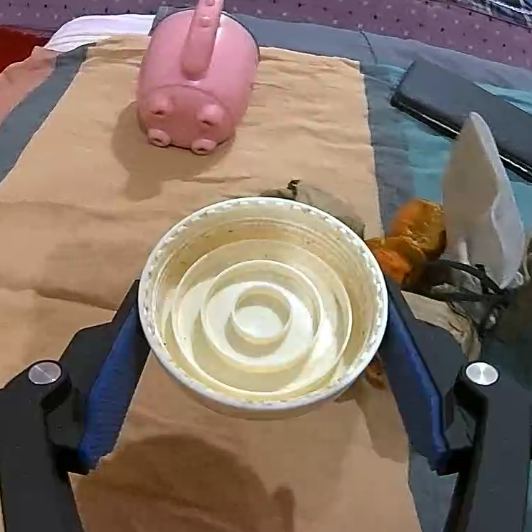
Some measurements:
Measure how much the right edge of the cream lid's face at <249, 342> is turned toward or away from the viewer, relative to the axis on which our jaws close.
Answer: Away by 4°
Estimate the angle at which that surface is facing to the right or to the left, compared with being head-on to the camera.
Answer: Right by 4°
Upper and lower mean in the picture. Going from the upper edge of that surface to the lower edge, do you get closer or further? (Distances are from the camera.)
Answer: Closer
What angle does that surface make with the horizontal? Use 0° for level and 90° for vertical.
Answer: 15°
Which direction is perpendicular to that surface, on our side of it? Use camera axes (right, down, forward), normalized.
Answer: x=0.10, y=-0.39, z=-0.92
